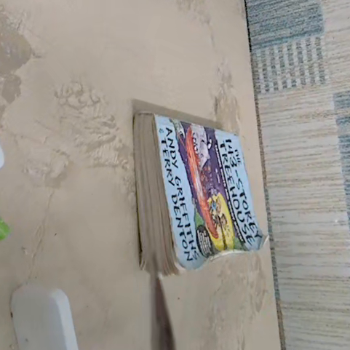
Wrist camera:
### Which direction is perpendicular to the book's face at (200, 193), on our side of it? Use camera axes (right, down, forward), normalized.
(0.86, -0.20, -0.46)

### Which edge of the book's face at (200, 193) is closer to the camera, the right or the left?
left

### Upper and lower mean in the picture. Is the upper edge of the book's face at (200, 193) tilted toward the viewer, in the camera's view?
no

